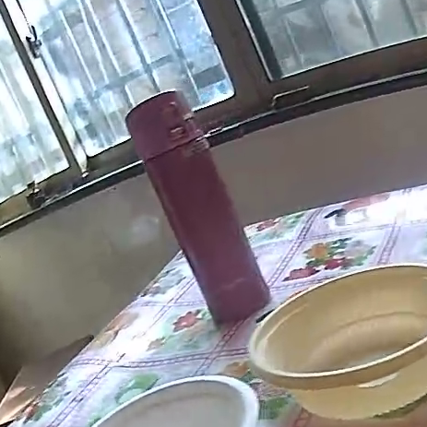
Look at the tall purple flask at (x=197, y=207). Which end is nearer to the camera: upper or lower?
upper
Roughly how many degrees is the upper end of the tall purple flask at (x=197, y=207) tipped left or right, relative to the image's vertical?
left by 24 deg
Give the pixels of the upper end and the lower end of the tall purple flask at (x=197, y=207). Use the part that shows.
(x=148, y=98) and (x=246, y=317)
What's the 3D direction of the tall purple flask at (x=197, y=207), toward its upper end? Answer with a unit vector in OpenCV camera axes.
[-0.39, -0.90, -0.20]
